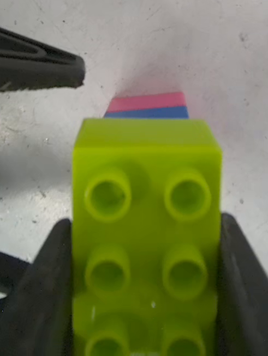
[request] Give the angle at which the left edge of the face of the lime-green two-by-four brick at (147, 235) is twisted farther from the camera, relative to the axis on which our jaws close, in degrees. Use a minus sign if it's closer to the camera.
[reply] -1
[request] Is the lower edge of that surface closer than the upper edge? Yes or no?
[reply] no
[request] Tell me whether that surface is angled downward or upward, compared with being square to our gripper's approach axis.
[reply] up
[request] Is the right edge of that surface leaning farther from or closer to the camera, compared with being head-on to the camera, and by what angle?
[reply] farther by 2°
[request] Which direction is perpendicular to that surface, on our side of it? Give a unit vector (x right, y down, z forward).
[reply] [-0.01, 0.37, -0.93]
